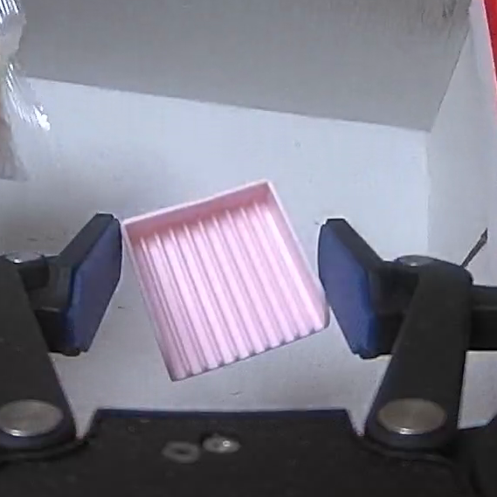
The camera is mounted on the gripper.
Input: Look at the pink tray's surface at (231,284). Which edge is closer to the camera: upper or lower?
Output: Lower
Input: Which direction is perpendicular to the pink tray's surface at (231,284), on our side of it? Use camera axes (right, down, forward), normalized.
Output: (0.05, -0.36, -0.93)
